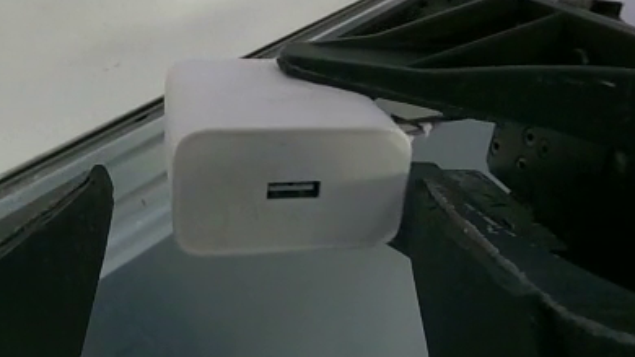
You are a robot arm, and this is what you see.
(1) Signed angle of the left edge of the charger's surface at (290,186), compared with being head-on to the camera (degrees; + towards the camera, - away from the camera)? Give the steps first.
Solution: Normal (right, down, forward): x=0.26, y=0.44, z=-0.86
Result: 14
